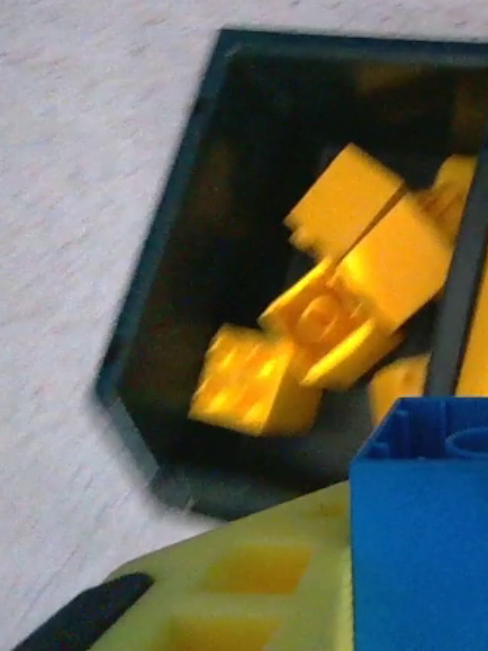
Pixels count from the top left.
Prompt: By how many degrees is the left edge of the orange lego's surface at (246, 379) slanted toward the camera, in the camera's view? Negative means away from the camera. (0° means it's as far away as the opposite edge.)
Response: -31

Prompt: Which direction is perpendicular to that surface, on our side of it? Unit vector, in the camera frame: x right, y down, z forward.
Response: (-0.52, -0.17, -0.84)

